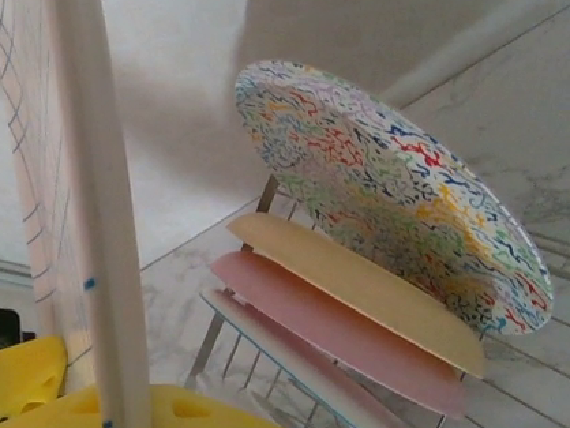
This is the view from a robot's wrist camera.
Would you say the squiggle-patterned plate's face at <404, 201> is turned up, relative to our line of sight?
No
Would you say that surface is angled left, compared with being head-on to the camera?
Yes
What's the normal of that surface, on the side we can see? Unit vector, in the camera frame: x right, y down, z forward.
[-0.68, 0.69, -0.25]
